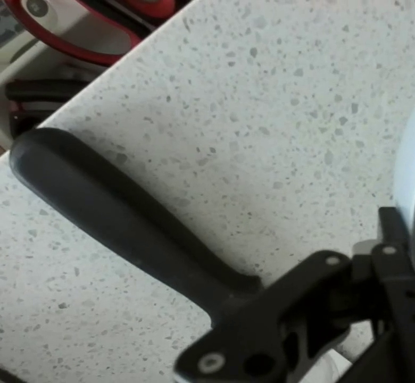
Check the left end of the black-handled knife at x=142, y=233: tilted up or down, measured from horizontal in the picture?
Up
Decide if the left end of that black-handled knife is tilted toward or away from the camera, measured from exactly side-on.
Toward
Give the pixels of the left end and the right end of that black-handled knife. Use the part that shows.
x=20, y=136 and x=242, y=312
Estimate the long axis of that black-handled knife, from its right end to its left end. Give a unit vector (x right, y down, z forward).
x=-0.71, y=-0.69, z=-0.17
